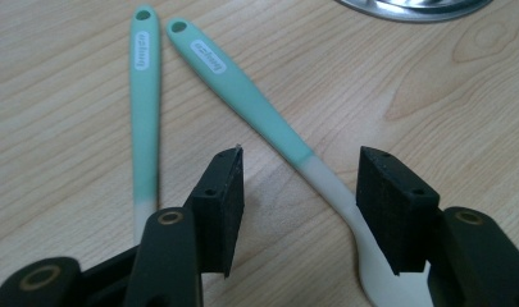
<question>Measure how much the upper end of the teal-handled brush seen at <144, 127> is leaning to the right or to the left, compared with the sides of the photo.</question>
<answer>1° to the left.</answer>
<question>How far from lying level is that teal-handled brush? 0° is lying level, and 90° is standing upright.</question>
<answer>1°.</answer>
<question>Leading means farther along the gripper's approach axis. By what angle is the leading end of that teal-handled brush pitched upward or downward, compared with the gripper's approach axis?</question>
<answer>53° upward.</answer>
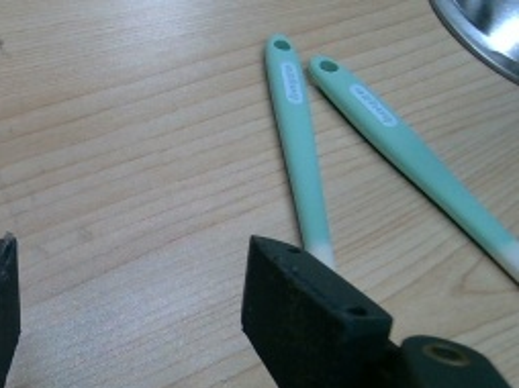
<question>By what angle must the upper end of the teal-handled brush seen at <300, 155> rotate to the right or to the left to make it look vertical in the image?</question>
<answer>Turn it 10° to the right.</answer>
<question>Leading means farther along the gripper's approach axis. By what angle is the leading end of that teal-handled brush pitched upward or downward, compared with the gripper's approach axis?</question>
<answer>46° upward.</answer>
